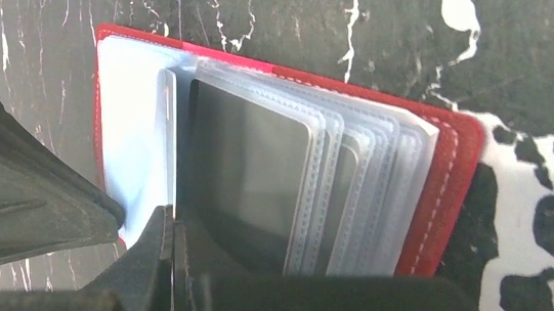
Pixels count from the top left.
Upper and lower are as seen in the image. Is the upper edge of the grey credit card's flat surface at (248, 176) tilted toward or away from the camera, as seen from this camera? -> toward
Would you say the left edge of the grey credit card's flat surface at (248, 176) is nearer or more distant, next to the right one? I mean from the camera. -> more distant
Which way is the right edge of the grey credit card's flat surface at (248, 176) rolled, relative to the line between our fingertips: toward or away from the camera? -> toward
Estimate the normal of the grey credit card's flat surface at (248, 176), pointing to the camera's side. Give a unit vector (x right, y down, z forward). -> (-0.68, 0.16, -0.71)
